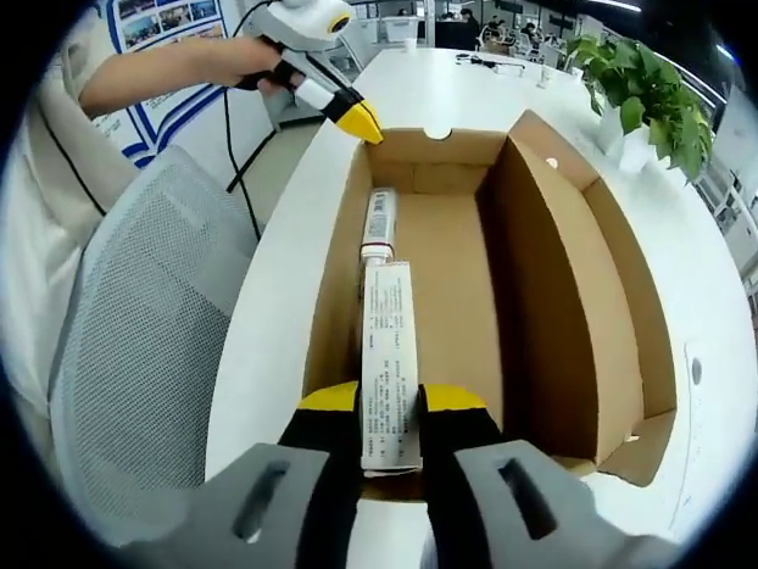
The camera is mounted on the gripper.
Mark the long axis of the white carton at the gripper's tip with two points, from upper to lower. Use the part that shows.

column 389, row 262 and column 389, row 472

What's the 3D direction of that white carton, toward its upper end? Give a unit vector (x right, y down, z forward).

(0.02, -0.83, 0.55)

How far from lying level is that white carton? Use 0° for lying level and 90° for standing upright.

4 degrees

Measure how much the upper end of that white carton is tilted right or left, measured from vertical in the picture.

0 degrees

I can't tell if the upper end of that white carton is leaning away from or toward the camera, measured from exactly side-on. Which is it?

away

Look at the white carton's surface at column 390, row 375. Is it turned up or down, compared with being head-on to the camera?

up

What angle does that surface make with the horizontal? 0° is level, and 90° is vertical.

6 degrees

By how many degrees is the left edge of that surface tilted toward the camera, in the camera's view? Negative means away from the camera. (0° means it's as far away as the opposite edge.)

0

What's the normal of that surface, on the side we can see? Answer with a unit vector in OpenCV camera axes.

(-0.03, -0.55, -0.83)

